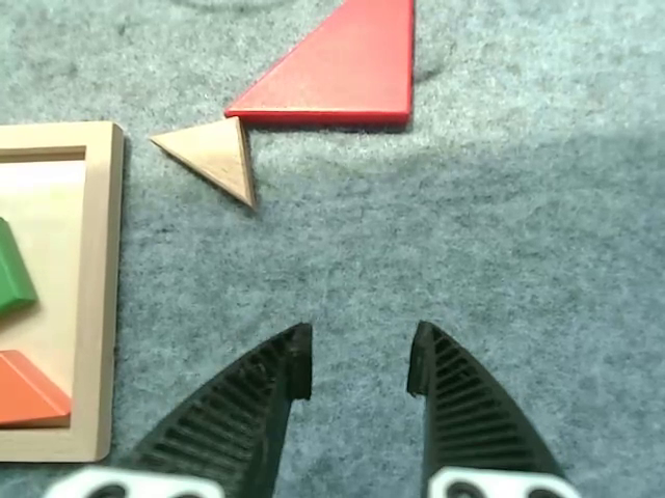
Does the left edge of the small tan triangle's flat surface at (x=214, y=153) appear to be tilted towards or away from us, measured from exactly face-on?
away
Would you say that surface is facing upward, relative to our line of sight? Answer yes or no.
yes
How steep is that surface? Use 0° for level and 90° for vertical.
2 degrees
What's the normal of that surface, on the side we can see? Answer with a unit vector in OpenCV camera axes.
[-0.13, -0.18, -0.98]
